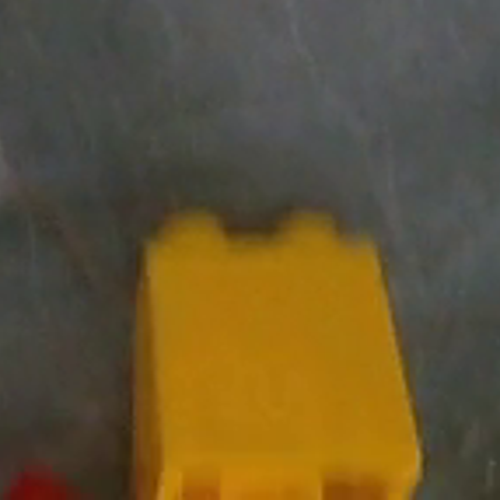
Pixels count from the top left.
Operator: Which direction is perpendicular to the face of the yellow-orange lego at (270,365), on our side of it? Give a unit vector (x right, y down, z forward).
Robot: [0.20, -0.46, -0.87]
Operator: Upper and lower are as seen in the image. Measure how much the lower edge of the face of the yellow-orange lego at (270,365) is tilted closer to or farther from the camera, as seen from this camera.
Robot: 24 degrees closer
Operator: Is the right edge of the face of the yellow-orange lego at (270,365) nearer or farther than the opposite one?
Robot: farther
